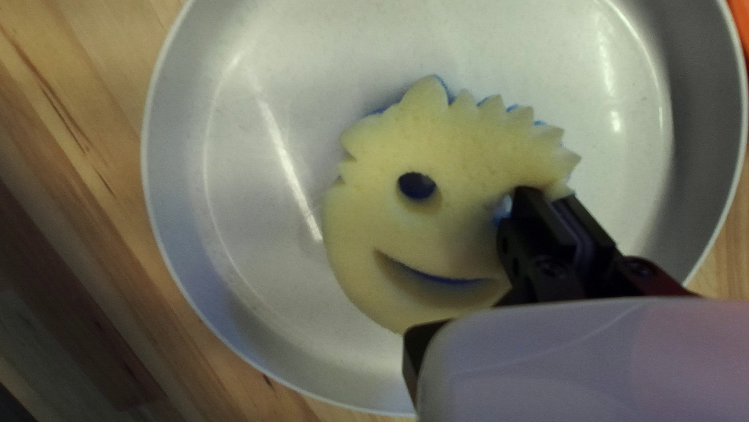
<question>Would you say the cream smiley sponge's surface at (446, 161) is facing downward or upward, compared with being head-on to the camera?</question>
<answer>down</answer>
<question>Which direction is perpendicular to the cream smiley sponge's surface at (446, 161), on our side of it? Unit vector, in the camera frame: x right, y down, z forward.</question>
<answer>[-0.15, 0.33, -0.93]</answer>
